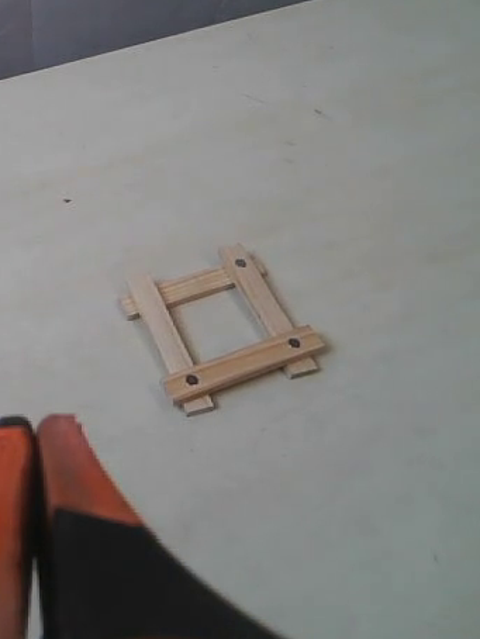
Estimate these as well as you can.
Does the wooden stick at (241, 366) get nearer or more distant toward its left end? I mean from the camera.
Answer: Nearer
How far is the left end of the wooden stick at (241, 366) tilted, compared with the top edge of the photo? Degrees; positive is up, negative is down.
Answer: -21
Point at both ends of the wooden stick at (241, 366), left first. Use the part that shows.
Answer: (167, 394) and (320, 336)
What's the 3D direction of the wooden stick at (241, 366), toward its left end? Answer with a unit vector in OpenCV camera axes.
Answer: (-0.82, 0.32, -0.47)
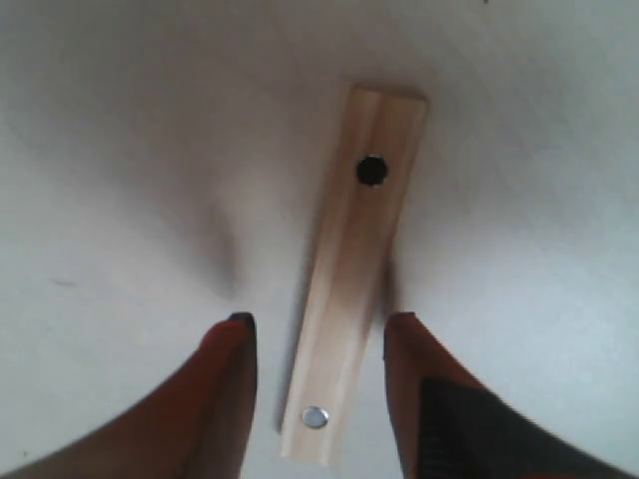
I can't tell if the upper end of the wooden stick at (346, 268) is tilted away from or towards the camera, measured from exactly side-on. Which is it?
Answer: Towards the camera
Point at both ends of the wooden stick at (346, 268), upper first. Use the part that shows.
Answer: (386, 90) and (304, 462)
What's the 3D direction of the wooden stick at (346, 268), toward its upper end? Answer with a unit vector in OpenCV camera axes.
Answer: (0.18, -0.91, -0.37)
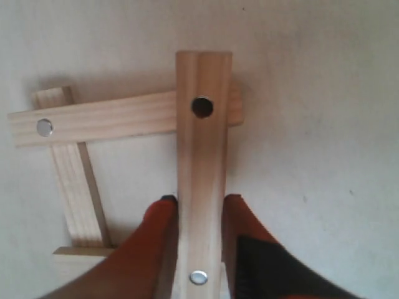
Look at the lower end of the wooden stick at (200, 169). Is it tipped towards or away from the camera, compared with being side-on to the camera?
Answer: Away from the camera
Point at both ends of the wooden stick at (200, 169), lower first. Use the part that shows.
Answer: (200, 298) and (201, 52)
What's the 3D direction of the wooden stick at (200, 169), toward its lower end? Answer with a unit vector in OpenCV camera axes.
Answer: (0.00, 0.95, 0.32)
